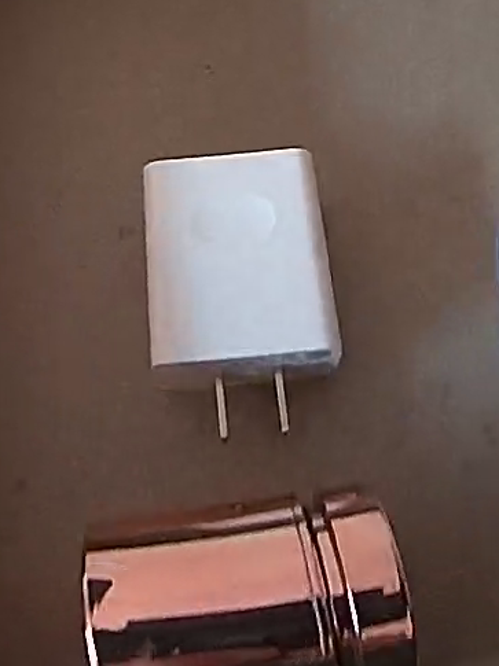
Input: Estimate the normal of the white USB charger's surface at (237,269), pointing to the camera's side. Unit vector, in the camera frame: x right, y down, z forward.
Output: x=-0.03, y=-0.30, z=-0.95
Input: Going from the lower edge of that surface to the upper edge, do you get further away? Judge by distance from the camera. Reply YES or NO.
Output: YES
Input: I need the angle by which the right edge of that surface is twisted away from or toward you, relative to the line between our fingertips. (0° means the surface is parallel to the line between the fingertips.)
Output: toward by 4 deg
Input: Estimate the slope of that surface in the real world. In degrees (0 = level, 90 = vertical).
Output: 3 deg
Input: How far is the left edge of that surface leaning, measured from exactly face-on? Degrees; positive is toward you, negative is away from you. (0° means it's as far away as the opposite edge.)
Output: -2
